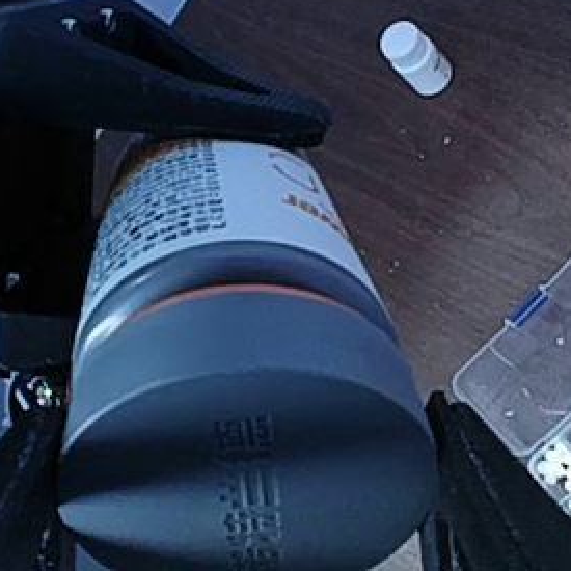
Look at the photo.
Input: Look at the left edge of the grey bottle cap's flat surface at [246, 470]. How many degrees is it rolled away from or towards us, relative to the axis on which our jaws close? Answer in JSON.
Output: {"direction": "towards", "degrees": 4}
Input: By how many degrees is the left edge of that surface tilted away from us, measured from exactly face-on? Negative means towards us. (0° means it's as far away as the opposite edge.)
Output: -4
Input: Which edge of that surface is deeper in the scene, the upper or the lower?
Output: Lower.
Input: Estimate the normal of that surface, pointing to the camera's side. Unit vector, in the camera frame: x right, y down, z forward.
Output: x=0.12, y=0.31, z=-0.94
